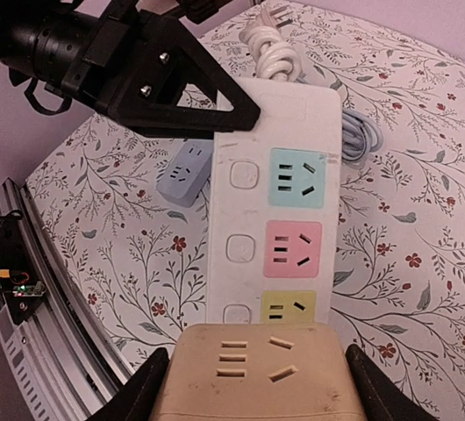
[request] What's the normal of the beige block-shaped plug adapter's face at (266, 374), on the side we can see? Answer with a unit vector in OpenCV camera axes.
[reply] [-0.05, -0.96, -0.28]
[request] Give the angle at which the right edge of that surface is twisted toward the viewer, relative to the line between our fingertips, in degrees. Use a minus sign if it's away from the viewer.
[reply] 0
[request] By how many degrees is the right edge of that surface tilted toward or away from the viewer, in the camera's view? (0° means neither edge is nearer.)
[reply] 0°
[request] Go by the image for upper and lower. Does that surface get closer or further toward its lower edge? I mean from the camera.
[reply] closer
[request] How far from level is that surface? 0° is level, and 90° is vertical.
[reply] 44°
